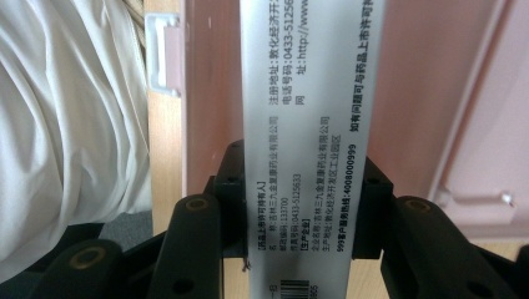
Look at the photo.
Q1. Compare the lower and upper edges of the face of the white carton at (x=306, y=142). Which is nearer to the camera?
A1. the upper edge

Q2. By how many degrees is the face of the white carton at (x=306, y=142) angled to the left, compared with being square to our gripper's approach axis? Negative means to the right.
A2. 2

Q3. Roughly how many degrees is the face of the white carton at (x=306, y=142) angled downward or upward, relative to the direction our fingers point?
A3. downward by 3°

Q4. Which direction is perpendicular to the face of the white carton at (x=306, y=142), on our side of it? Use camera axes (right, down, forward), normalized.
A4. x=-0.03, y=0.36, z=-0.93

